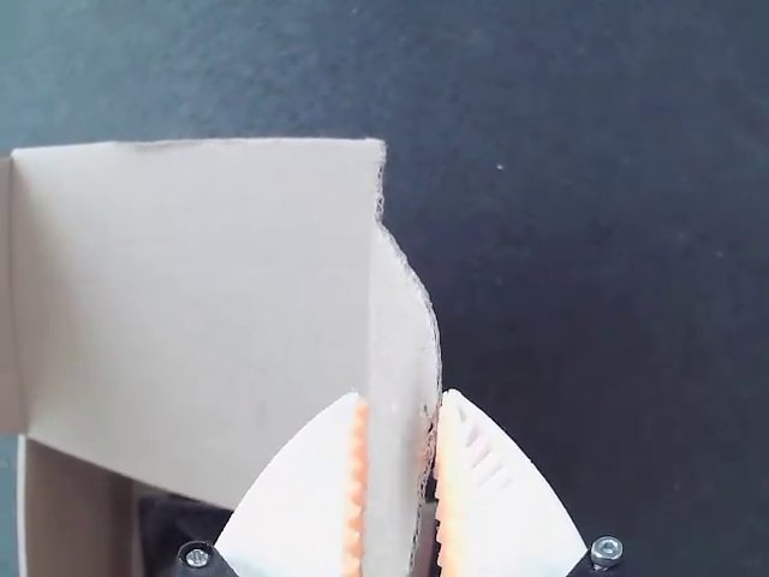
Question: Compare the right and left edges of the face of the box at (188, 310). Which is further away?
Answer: the left edge

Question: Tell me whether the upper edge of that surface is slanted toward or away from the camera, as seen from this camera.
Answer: toward the camera

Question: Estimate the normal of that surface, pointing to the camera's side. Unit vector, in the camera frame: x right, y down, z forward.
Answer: x=-0.31, y=0.16, z=-0.94

